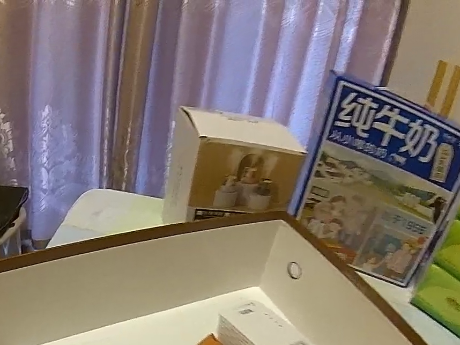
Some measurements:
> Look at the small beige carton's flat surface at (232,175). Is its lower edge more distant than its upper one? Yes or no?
Yes.
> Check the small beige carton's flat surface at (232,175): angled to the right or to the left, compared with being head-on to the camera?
To the right.
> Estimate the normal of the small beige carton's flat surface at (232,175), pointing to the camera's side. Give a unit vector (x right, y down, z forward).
x=0.25, y=0.42, z=-0.88
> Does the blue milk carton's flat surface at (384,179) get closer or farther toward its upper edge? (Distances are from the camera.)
Closer.
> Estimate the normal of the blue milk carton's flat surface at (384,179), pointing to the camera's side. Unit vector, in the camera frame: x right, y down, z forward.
x=-0.13, y=0.35, z=-0.93
